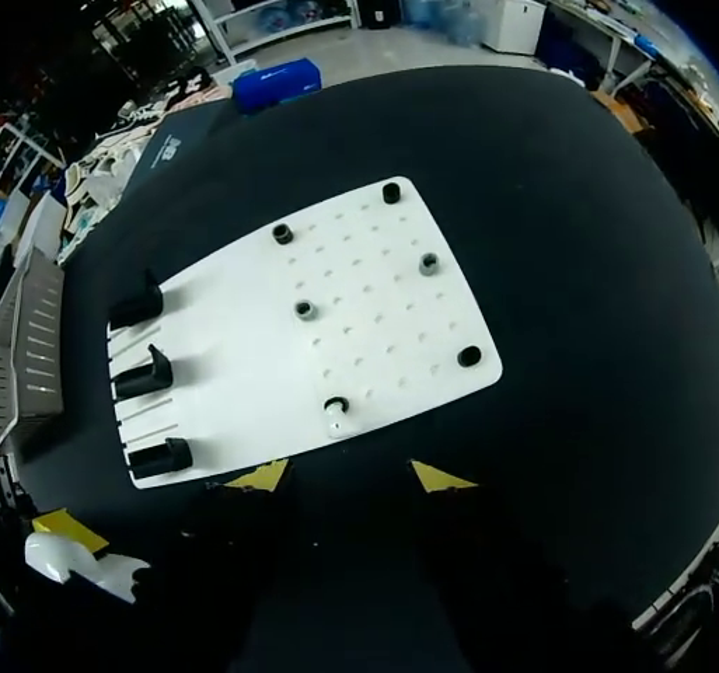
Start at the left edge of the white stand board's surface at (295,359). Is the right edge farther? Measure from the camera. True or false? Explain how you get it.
Normal (right, down, forward): [-0.12, -0.19, -0.97]
Result: false
